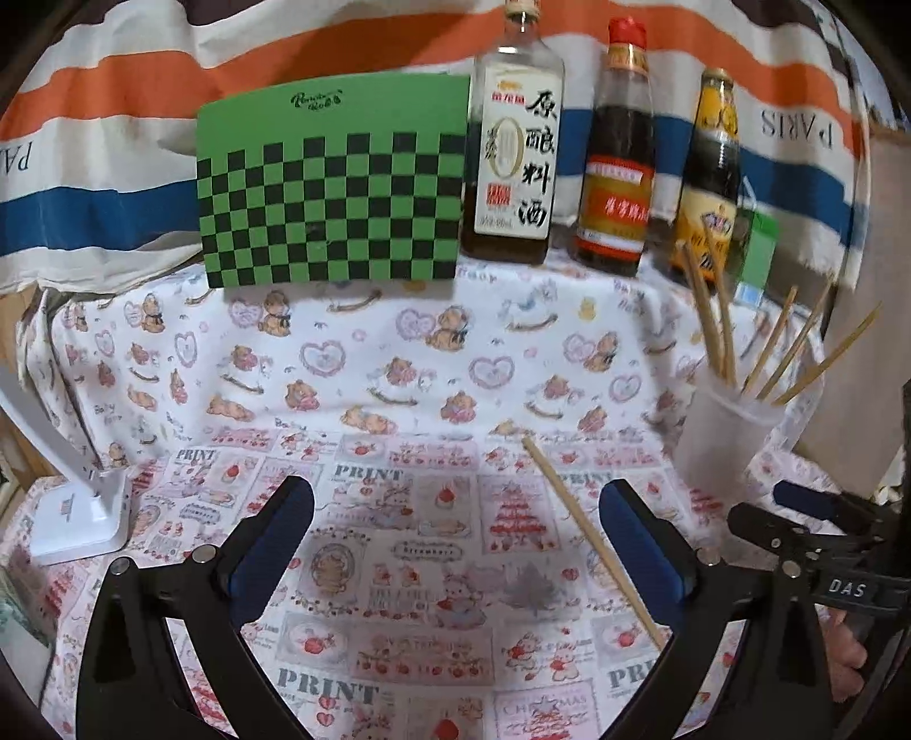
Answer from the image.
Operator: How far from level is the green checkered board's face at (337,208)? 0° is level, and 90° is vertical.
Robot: 86°.
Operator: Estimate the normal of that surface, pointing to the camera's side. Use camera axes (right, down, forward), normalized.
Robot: x=0.09, y=0.54, z=-0.83
